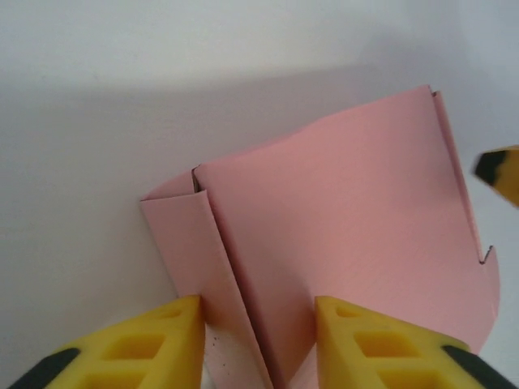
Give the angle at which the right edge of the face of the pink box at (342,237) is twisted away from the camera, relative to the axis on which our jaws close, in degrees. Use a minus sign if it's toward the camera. 38
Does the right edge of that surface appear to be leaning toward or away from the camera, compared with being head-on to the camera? Away from the camera
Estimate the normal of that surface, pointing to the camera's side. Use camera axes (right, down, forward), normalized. [0.61, -0.09, -0.79]
